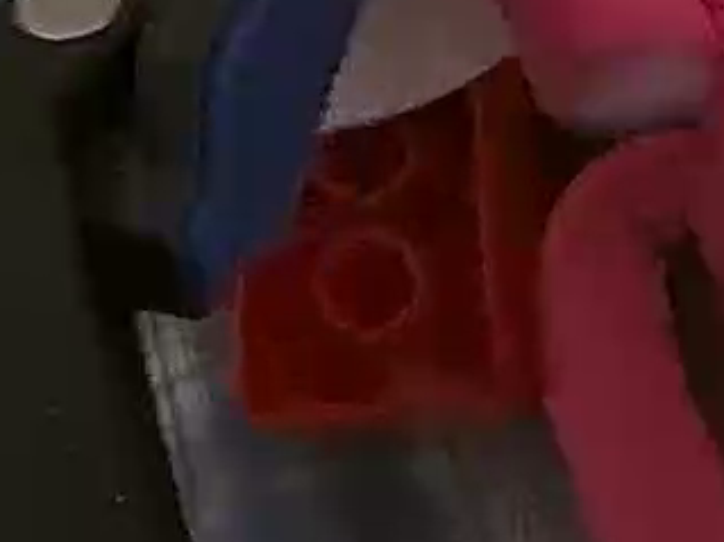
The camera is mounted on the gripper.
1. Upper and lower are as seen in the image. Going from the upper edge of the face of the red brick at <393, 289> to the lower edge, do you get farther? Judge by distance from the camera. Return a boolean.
False
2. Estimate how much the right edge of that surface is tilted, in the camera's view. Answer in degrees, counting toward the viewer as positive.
27
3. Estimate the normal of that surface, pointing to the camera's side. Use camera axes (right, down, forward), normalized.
(-0.47, -0.20, -0.86)
